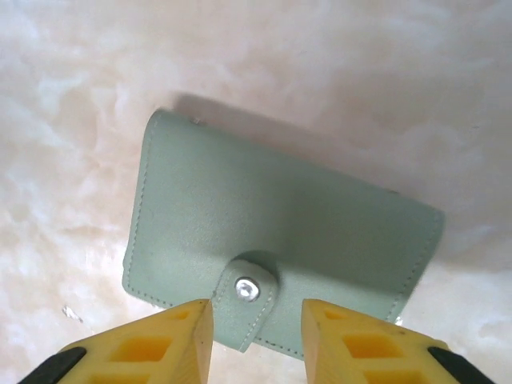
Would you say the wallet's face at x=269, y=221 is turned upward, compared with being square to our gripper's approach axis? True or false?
True
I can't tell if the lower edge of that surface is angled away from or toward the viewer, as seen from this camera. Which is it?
Away
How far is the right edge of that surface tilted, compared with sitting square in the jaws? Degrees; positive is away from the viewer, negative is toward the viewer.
-11
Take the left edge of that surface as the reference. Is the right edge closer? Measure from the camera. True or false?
True
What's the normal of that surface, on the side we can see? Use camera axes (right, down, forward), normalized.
[-0.20, 0.22, -0.96]
